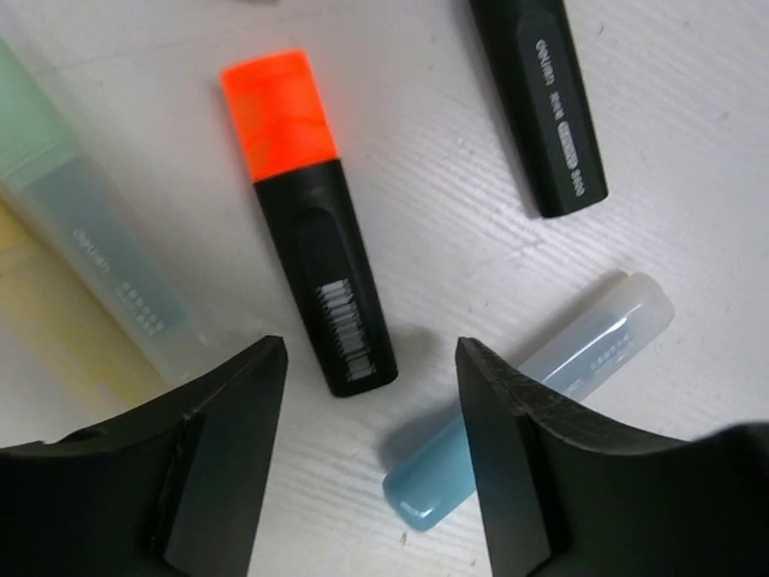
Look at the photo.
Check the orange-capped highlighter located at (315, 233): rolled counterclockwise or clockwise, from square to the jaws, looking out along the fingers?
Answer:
counterclockwise
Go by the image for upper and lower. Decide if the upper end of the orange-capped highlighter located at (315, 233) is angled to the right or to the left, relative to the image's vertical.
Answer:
to the left
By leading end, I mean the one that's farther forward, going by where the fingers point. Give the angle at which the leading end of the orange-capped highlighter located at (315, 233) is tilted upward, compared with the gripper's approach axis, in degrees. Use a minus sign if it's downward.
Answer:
53
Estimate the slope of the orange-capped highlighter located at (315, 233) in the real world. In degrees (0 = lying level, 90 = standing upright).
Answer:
4°
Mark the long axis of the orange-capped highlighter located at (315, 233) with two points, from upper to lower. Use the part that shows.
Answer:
(258, 58) and (365, 390)
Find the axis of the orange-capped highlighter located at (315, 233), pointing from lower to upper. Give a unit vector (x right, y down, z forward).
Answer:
[-0.28, -0.93, -0.22]
